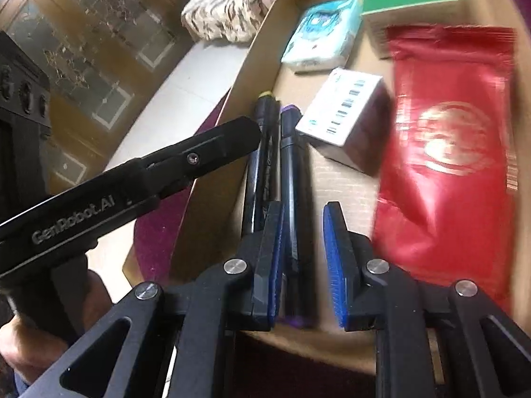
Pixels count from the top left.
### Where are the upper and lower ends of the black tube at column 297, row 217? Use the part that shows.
column 288, row 105 and column 306, row 327

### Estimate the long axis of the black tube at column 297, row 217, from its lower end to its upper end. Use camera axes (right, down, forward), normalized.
[-0.02, -0.92, 0.39]

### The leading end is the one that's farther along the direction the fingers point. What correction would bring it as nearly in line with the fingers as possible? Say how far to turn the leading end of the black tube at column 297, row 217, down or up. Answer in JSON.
{"turn": "down", "degrees": 40}

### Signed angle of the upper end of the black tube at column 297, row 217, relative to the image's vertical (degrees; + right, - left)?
-5

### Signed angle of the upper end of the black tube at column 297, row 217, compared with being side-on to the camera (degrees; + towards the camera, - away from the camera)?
-22

